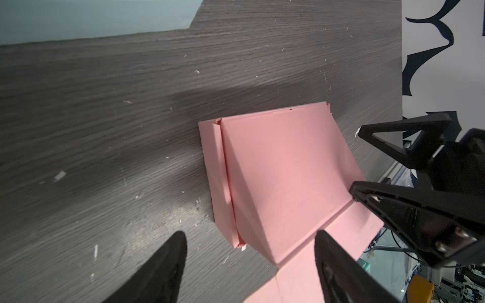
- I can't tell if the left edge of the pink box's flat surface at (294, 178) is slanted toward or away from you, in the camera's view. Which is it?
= Toward.
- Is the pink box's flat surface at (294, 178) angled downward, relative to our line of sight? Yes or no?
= No.
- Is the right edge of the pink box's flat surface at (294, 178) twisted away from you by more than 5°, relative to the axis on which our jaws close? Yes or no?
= Yes.
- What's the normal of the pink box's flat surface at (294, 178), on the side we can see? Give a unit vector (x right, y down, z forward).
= x=0.42, y=-0.35, z=-0.84
